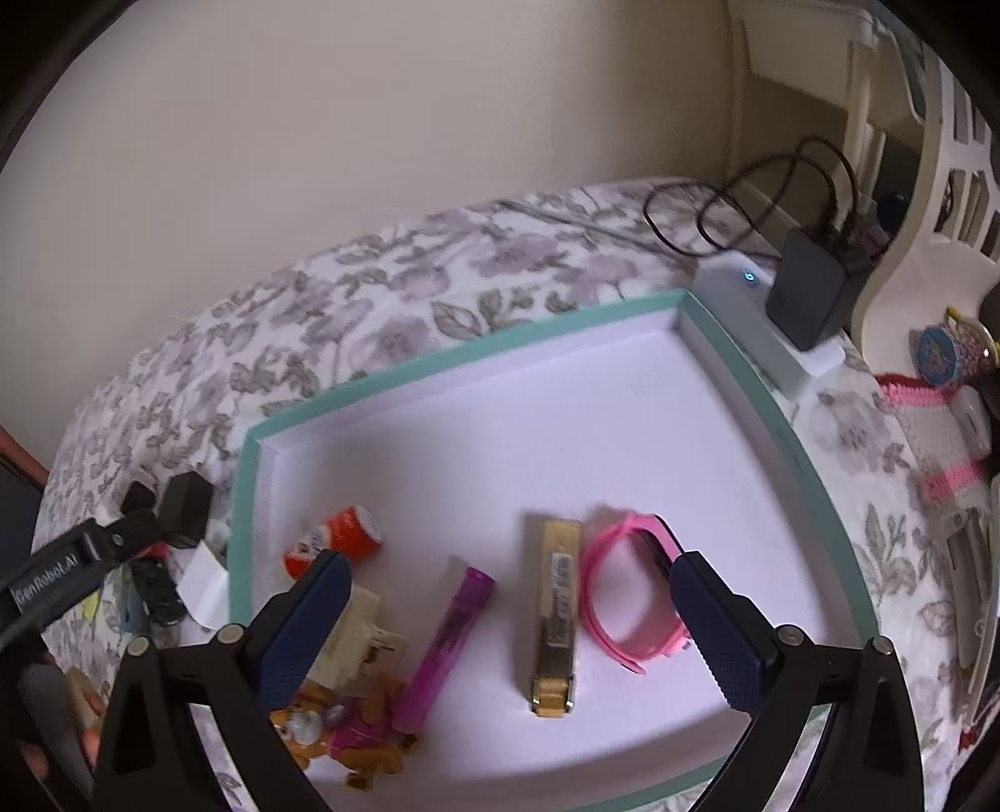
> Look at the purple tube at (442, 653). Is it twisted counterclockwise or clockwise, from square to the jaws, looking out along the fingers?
clockwise
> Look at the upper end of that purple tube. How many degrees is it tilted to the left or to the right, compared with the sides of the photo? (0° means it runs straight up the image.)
to the right by 28°
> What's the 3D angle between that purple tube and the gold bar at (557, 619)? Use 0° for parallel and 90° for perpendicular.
21°
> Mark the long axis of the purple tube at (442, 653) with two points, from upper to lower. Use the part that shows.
(484, 573) and (399, 732)
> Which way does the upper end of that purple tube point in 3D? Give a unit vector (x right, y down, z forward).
[0.43, -0.76, 0.49]
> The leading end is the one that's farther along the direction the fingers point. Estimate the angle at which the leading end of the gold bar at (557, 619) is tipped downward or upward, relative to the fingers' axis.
upward by 46°
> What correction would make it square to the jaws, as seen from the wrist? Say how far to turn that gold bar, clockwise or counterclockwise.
turn it counterclockwise by 6°
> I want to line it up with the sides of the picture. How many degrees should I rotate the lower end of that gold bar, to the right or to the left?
turn it to the right by 3°
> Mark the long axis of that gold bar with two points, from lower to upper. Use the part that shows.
(550, 717) and (561, 519)
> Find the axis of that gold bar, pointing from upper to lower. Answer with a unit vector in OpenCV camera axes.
[-0.09, 0.83, -0.56]
